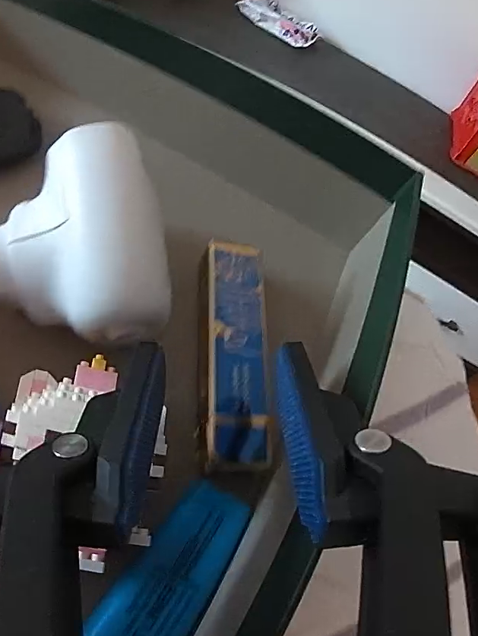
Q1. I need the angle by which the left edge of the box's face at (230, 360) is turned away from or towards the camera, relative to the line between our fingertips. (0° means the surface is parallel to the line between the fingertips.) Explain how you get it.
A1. Normal (right, down, forward): x=0.32, y=-0.43, z=-0.85
Line between the fingertips: x=1.00, y=0.00, z=0.05
Result: towards the camera by 16°

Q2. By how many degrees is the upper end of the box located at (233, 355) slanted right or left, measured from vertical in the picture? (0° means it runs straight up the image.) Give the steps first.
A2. Ends: upper (234, 239); lower (231, 469)
Result: right by 1°

